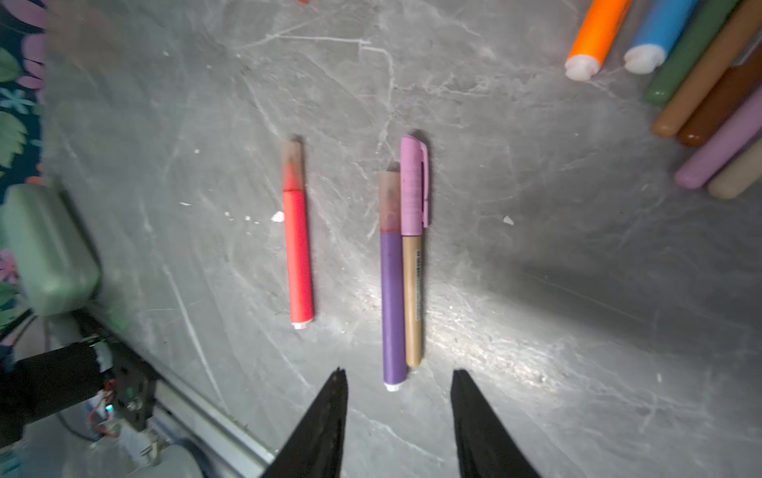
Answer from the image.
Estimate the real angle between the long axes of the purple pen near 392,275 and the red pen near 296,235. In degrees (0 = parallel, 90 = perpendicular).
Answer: 3°
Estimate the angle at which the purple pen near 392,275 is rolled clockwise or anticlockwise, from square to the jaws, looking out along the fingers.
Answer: anticlockwise by 1°
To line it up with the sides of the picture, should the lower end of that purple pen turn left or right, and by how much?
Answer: turn it left by 1°
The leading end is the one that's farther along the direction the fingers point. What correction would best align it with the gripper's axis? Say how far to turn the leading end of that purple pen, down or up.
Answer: turn it down by 65°
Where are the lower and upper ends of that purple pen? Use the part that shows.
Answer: 395,390 and 389,171
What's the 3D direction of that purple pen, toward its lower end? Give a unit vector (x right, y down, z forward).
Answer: (0.03, 1.00, 0.06)
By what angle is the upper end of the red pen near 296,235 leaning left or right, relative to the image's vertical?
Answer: left by 4°
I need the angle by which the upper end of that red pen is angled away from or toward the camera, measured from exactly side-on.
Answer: toward the camera by 1°
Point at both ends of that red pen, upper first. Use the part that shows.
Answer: 291,141 and 303,328
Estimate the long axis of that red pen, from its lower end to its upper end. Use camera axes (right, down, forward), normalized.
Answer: (-0.06, -1.00, -0.04)
